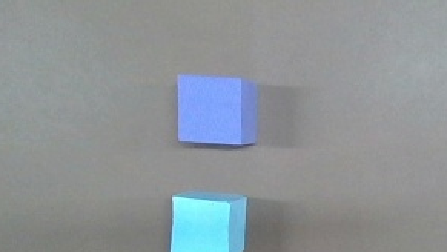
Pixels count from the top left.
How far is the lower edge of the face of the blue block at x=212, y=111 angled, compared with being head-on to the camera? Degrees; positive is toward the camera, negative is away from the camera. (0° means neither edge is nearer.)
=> -1
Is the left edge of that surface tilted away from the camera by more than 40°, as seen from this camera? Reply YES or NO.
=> NO
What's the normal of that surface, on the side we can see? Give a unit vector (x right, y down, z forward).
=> [-0.30, 0.04, -0.95]
